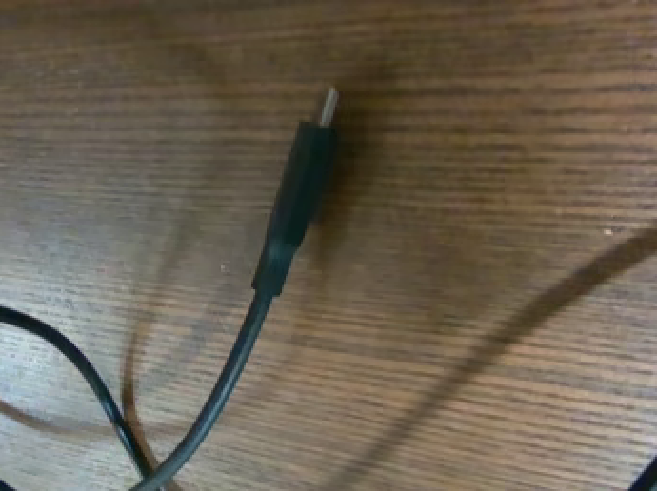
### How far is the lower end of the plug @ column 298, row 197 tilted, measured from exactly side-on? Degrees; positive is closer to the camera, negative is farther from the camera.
-4

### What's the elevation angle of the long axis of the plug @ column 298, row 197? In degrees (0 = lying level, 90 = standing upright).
11 deg

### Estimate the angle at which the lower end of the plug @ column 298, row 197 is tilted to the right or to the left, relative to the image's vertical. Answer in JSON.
{"direction": "left", "degrees": 19}

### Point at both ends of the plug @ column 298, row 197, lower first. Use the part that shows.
column 264, row 297 and column 335, row 88

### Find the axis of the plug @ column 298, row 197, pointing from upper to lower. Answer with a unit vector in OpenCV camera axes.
[-0.34, 0.93, 0.13]

